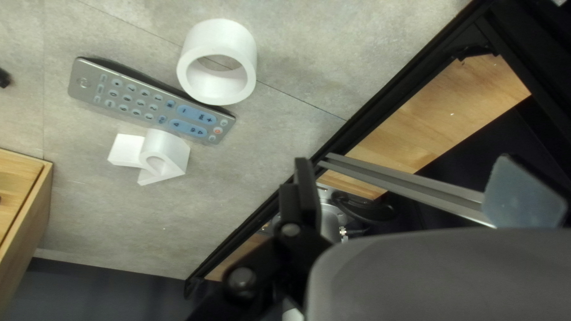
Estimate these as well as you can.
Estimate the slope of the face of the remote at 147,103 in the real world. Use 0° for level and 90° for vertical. 5 degrees
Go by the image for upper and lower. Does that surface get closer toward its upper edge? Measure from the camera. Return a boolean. true
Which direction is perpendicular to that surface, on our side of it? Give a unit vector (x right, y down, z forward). [0.11, 0.78, -0.62]
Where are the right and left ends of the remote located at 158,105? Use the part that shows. 230,133 and 71,70
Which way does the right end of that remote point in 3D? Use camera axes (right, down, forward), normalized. [0.80, 0.31, 0.51]
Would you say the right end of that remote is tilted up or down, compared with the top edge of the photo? down
